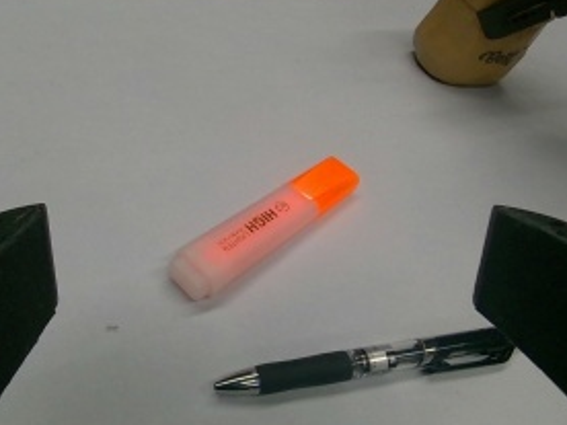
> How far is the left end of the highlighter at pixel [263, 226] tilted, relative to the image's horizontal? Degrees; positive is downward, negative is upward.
35
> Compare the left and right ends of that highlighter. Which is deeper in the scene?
the right end
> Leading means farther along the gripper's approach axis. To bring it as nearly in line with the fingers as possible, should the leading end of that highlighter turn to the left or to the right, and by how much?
turn it to the left by 46 degrees
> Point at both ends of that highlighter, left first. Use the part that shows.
[177, 286] and [351, 166]
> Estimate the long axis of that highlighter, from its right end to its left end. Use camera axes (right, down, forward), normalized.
[-0.64, 0.44, -0.63]
